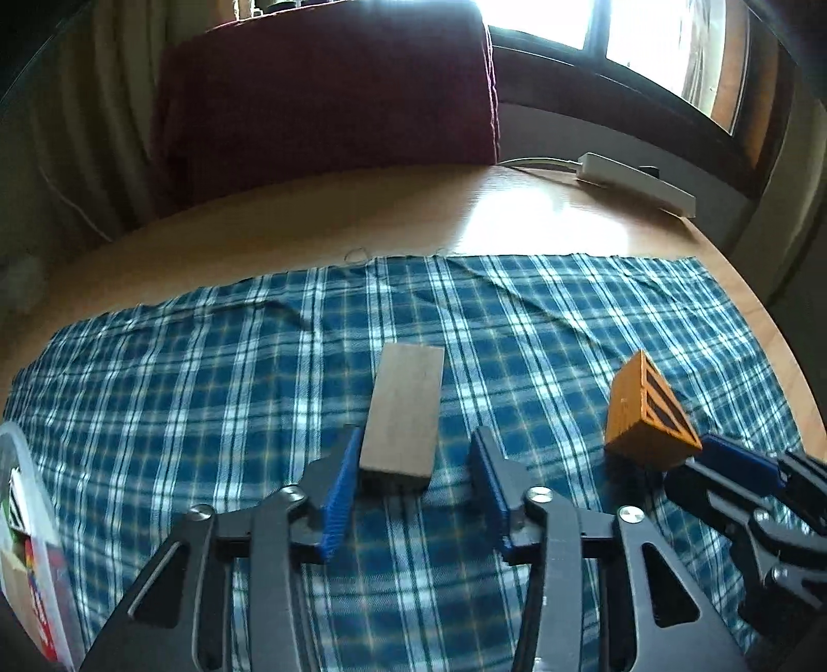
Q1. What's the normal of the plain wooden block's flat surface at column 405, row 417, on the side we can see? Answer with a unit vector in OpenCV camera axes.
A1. x=0.02, y=-0.60, z=-0.80

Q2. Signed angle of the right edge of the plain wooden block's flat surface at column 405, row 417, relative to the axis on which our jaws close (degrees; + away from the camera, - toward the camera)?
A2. 0

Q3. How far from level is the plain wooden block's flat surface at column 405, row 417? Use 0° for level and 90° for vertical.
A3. 3 degrees.

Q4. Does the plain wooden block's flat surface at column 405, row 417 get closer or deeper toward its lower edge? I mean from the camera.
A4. Closer.

